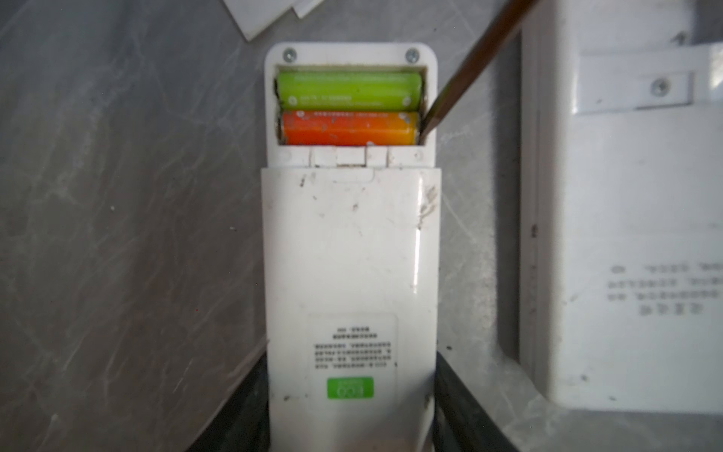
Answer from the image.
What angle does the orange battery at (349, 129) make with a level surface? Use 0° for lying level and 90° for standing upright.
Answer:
6 degrees.
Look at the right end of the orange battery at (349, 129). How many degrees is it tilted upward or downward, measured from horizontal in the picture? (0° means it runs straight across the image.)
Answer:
2 degrees down.
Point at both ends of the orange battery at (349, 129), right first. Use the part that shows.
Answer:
(418, 132) and (279, 126)
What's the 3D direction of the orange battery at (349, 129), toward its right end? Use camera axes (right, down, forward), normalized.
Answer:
(1.00, 0.04, 0.04)
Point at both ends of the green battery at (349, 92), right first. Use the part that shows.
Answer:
(422, 92) and (277, 92)
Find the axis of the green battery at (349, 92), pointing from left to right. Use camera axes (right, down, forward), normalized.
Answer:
(1.00, -0.02, 0.06)
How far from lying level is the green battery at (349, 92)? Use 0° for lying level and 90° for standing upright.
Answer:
8 degrees.
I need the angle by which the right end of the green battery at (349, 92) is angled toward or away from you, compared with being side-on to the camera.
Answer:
1 degree away.
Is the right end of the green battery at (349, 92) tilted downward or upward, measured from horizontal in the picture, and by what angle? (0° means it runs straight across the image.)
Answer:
0 degrees.
